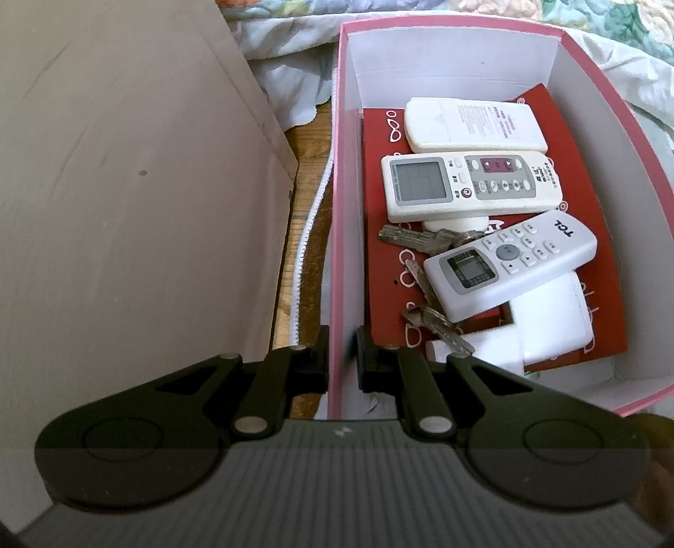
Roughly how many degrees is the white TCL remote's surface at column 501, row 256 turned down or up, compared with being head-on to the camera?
Up by 48°.
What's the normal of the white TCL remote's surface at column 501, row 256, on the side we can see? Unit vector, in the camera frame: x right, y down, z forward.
x=-0.35, y=-0.71, z=-0.60
